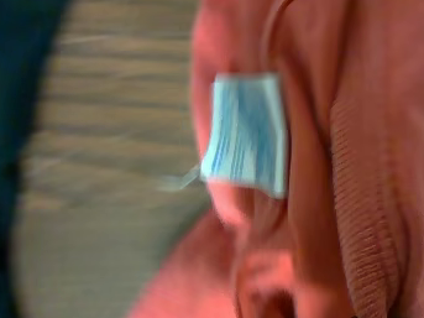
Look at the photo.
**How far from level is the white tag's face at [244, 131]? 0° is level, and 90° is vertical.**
21 degrees.

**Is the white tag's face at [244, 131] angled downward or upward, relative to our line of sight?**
Up.

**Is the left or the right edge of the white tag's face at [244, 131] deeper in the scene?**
Left.

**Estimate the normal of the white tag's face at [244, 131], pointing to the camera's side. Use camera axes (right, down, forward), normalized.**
(-0.56, -0.08, -0.82)

